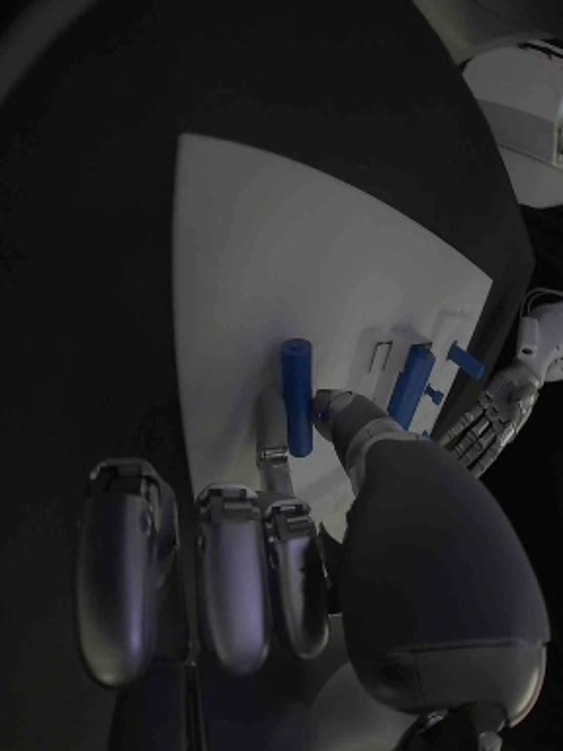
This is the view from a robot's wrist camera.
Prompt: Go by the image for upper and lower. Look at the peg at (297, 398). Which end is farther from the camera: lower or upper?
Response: Lower

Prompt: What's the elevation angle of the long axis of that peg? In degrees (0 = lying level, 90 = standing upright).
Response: 4 degrees

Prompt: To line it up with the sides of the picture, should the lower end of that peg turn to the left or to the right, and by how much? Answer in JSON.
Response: {"turn": "left", "degrees": 6}

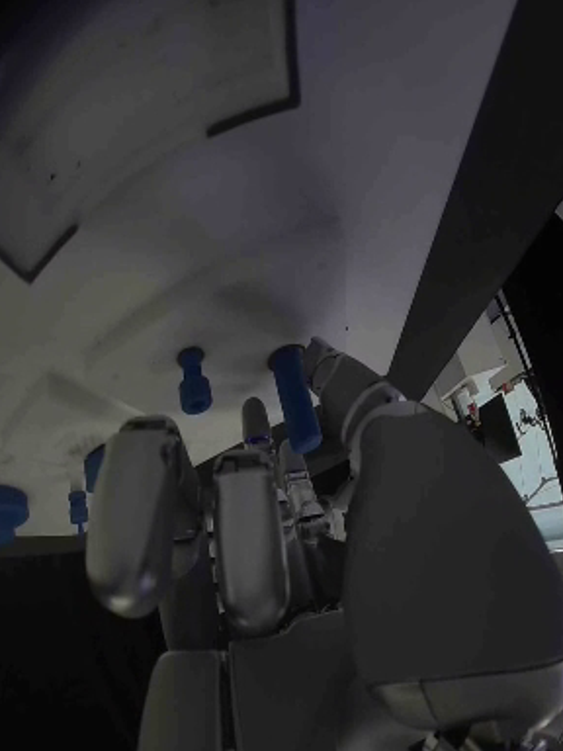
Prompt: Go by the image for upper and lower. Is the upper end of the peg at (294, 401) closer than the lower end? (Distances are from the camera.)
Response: No

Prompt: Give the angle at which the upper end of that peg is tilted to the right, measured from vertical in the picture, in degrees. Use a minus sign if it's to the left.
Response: -15

